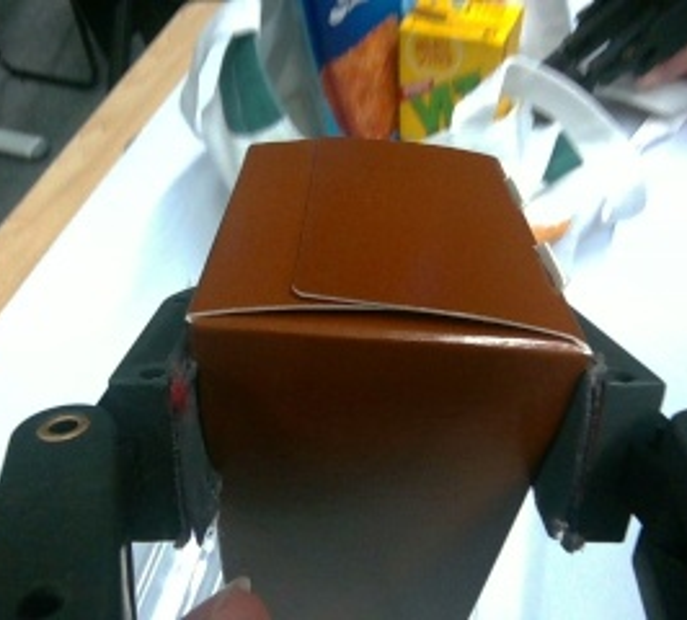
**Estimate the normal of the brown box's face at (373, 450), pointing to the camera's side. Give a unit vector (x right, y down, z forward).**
(0.00, 0.55, -0.83)

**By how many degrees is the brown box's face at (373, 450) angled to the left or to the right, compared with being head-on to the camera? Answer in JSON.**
{"direction": "right", "degrees": 3}

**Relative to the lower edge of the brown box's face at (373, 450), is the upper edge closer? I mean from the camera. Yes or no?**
yes

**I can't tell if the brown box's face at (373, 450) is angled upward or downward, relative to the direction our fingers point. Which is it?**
down

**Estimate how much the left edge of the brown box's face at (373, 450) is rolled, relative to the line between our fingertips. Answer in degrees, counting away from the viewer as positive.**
3

